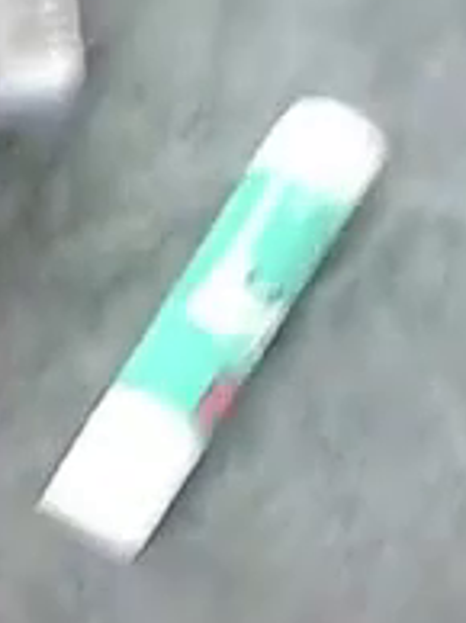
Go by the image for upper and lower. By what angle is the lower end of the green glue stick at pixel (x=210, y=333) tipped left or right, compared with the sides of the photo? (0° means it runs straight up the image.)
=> left by 32 deg
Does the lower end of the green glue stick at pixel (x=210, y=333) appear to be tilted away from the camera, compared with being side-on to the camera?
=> no
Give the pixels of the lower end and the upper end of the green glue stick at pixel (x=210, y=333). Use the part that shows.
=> (x=82, y=537) and (x=350, y=108)
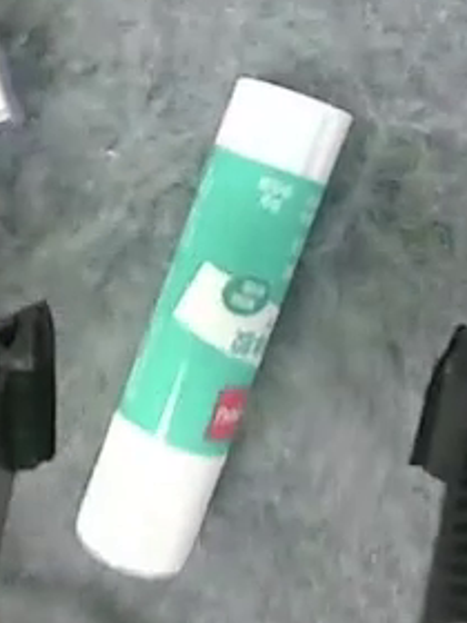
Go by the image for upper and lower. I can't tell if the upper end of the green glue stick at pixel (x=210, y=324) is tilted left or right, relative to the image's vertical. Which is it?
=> right
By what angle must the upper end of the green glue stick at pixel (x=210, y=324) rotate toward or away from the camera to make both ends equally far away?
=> turn it away from the camera by 3 deg
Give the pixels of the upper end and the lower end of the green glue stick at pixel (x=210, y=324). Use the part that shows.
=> (x=294, y=90) and (x=122, y=572)
